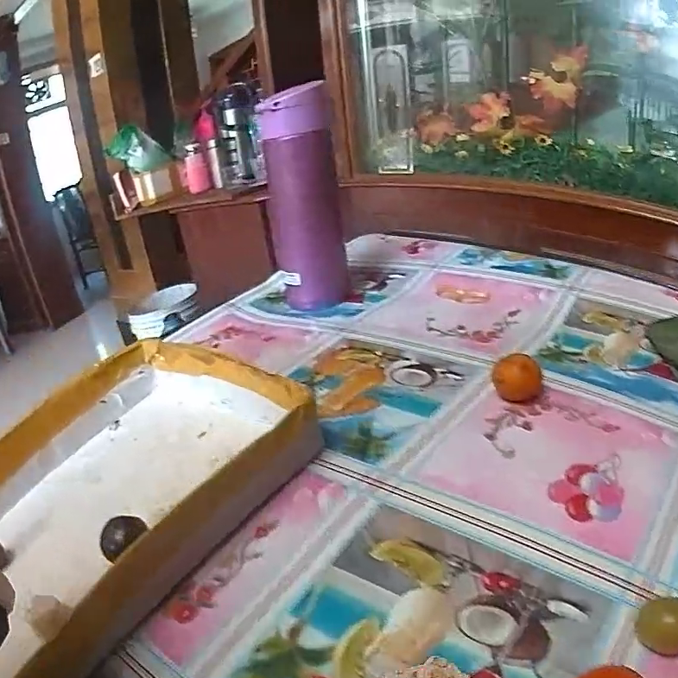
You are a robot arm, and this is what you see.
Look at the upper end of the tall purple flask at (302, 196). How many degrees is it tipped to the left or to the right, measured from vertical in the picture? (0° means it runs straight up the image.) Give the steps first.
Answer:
Ends: upper (282, 86); lower (325, 308)
Result: to the left by 11°
